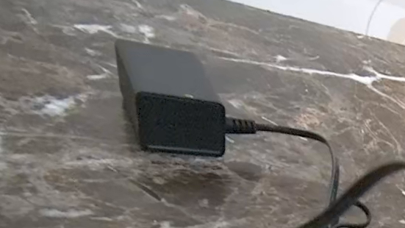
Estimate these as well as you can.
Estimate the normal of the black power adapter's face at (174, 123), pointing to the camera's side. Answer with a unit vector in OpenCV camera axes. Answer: [0.13, 0.39, -0.91]
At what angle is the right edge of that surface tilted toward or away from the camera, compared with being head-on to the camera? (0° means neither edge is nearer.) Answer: 6 deg away from the camera
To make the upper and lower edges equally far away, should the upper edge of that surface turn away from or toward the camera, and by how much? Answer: Turn it 24 deg away from the camera
